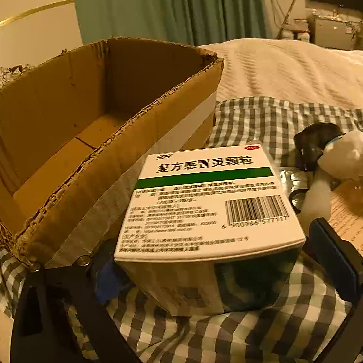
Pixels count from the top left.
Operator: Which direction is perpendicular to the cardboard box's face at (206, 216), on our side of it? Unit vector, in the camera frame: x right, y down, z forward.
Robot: (-0.18, -0.74, -0.64)
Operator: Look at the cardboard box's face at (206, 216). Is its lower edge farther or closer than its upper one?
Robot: closer
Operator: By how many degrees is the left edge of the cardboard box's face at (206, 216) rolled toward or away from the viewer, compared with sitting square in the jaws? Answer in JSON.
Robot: {"direction": "away", "degrees": 3}
